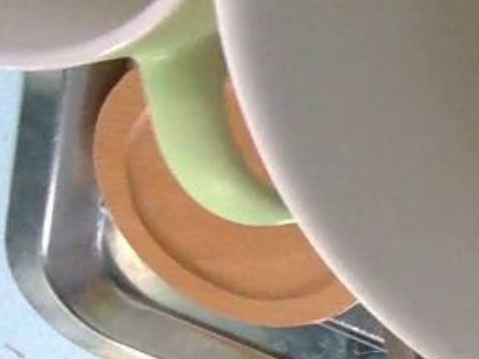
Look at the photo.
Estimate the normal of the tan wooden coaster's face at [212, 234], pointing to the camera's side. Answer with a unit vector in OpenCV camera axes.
(-0.50, 0.30, -0.81)
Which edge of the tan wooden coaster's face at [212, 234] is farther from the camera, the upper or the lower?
the lower edge
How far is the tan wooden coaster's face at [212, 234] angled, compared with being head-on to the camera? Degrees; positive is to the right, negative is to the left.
-34
